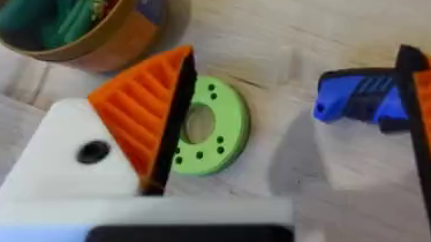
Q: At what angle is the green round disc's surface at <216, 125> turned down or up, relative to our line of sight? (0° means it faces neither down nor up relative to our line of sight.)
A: Up by 10°
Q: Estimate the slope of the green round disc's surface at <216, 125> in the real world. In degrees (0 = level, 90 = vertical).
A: 1°
